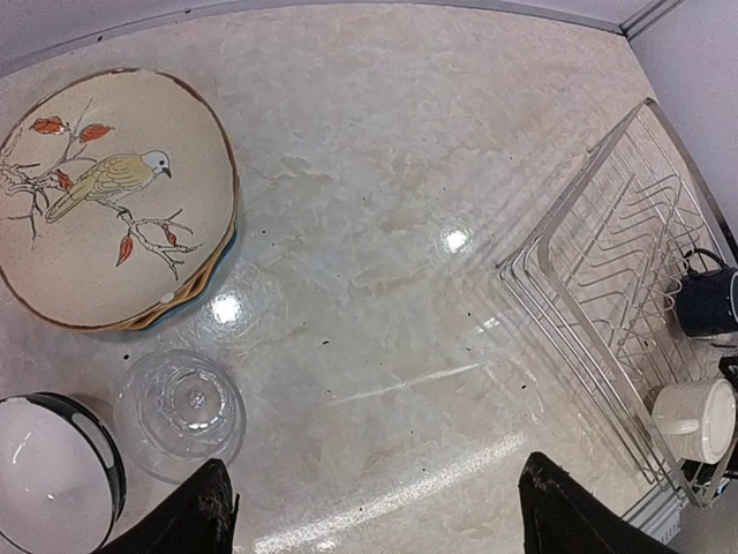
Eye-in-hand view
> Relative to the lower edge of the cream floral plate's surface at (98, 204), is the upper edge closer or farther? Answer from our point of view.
Farther
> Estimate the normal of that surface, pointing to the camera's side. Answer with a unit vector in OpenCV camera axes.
x=0.36, y=-0.18, z=-0.91
